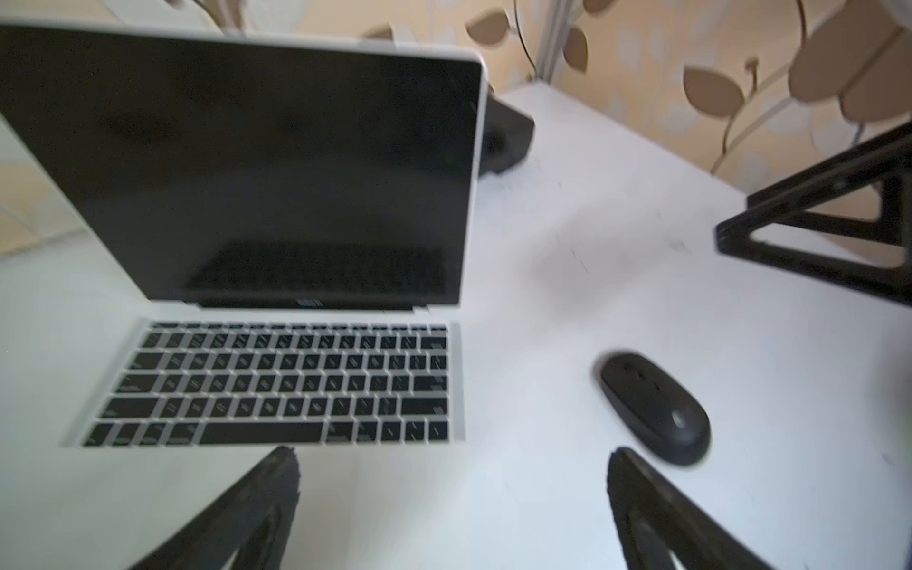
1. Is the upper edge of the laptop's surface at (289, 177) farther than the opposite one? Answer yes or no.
No.
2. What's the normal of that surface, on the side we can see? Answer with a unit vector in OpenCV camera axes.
x=0.05, y=0.72, z=-0.69
